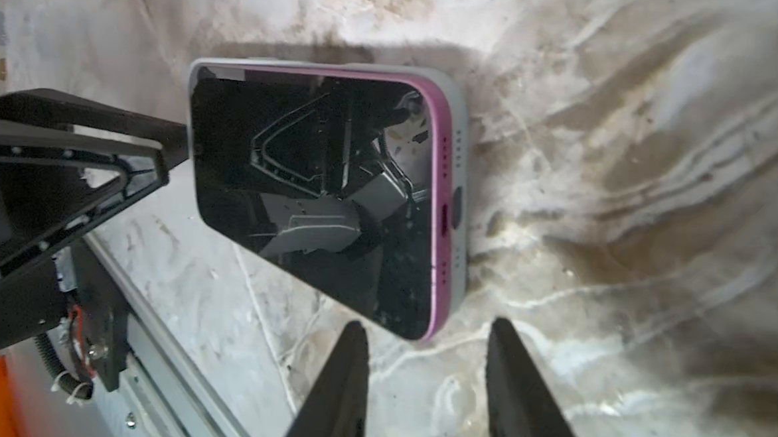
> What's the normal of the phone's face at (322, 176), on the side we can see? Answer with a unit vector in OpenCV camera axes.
(-0.68, 0.24, -0.69)
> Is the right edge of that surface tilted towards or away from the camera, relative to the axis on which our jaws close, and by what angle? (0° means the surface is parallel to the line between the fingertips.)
towards the camera by 38 degrees
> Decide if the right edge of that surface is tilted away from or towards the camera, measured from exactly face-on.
towards the camera
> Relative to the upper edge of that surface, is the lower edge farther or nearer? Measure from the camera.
farther
